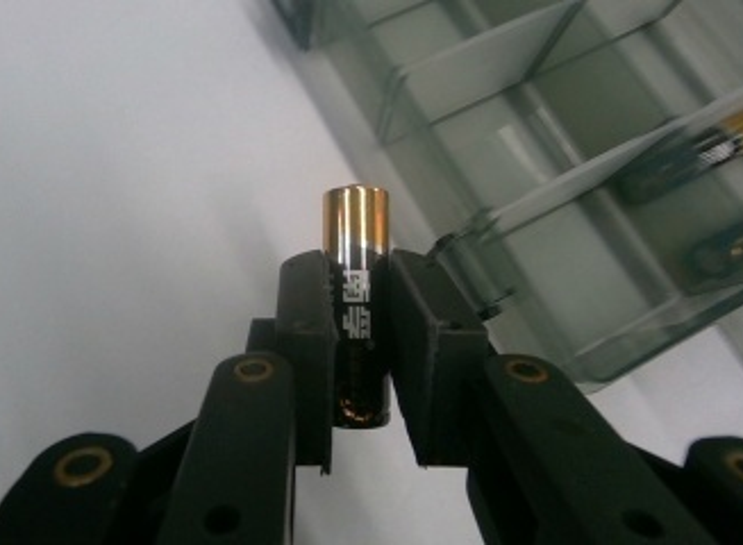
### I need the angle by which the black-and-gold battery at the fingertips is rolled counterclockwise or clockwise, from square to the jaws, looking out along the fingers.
Counterclockwise by 1 degree.

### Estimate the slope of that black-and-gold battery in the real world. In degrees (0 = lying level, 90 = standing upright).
13 degrees.

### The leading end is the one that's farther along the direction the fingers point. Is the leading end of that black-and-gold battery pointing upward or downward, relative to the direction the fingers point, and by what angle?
Upward by 71 degrees.

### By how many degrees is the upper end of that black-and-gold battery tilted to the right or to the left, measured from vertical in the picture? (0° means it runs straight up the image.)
To the left by 1 degree.

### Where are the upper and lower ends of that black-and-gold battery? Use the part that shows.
(356, 185) and (361, 428)

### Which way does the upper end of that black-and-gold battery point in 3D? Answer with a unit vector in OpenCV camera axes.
[-0.02, -1.00, 0.02]

